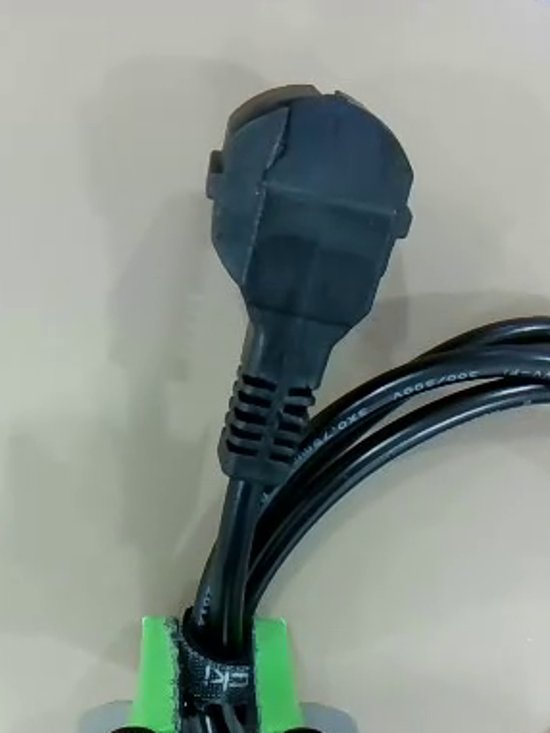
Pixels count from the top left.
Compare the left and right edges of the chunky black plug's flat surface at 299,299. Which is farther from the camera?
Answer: Right.
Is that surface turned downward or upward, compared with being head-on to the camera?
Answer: Down.
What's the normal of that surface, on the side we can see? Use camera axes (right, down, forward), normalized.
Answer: [0.12, 0.37, -0.92]
